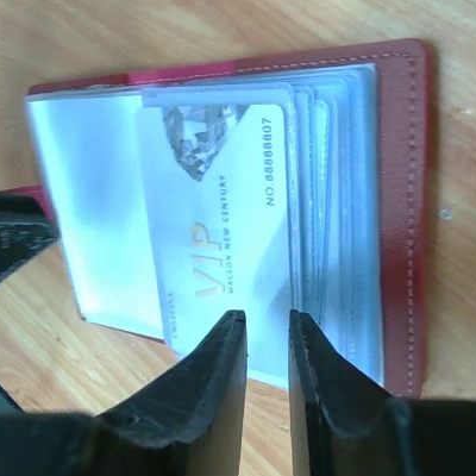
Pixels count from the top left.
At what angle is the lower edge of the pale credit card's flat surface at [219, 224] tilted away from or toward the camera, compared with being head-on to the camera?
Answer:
19 degrees away.
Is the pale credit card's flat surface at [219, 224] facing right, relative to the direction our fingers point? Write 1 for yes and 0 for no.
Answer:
0
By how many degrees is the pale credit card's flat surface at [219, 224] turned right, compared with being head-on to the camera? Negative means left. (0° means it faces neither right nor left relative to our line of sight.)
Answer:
-37
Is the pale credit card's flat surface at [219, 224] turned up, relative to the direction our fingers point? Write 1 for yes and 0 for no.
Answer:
1
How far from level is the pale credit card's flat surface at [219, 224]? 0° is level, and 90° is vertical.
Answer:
1 degree.
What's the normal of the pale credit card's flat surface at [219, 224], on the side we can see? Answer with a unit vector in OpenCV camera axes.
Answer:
(-0.55, 0.29, -0.78)
